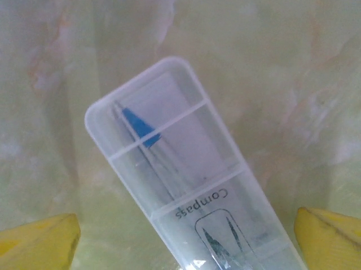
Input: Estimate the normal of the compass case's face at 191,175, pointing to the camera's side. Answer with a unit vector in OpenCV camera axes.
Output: (-0.02, 0.16, -0.99)
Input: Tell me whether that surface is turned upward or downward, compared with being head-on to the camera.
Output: Downward
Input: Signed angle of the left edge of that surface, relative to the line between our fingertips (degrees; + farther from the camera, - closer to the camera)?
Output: 1
